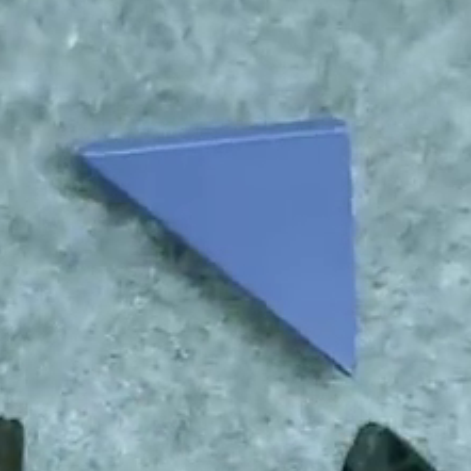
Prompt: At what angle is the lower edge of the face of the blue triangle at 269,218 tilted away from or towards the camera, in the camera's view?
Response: 11° away from the camera

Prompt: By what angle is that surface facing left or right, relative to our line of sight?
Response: 14° right

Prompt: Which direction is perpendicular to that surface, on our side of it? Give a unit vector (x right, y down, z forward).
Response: [0.21, 0.20, -0.96]

